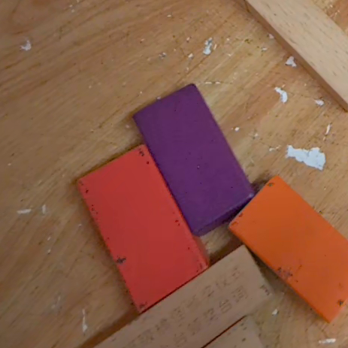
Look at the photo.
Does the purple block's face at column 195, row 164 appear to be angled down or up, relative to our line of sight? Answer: Up.
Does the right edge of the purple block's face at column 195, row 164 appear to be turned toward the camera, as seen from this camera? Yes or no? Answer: Yes.
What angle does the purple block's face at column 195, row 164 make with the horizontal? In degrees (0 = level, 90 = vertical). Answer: 0°.
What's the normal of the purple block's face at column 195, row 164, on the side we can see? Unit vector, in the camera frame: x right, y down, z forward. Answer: x=-0.29, y=-0.21, z=-0.94
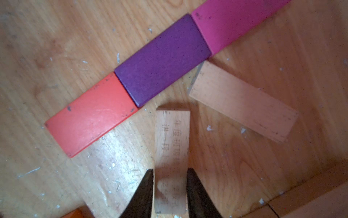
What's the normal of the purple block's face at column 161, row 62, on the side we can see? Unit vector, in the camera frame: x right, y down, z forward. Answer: x=0.04, y=0.17, z=-0.98
